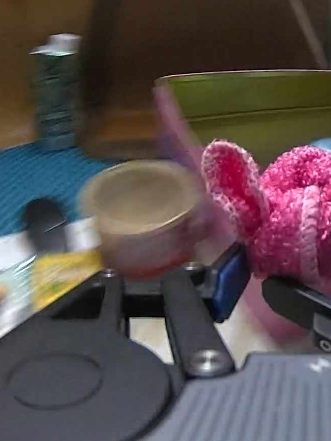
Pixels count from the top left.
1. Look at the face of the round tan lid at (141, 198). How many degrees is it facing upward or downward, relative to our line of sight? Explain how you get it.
Normal (right, down, forward): (-0.07, -0.74, -0.67)
Result: Upward by 51 deg
